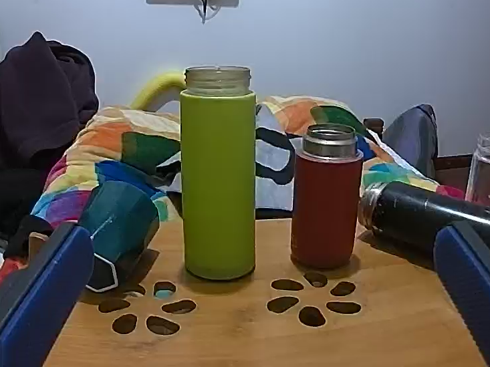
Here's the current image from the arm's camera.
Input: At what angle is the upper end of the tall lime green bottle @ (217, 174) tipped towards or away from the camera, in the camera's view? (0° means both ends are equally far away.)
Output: 20° towards the camera
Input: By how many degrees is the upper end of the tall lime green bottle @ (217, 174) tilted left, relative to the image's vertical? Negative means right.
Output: 1
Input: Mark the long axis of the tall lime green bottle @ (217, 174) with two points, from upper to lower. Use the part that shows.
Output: (216, 66) and (219, 281)
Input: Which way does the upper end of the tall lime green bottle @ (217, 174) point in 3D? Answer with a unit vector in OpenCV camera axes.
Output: x=0.01, y=-0.94, z=-0.35
